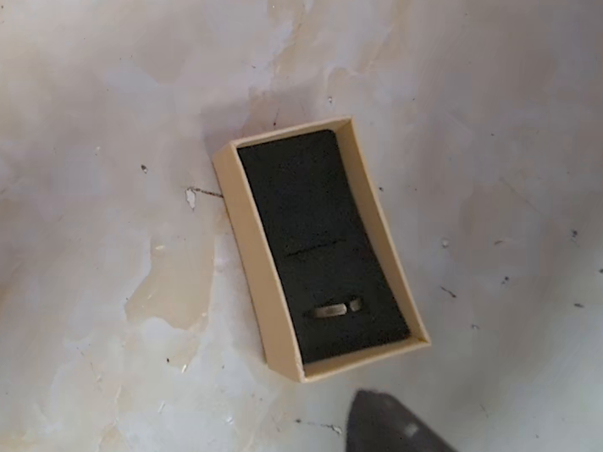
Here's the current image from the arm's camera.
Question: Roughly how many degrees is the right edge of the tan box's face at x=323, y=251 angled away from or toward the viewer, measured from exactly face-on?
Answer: 25° away

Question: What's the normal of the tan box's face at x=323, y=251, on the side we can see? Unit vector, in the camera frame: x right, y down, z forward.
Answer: (0.40, -0.10, -0.91)

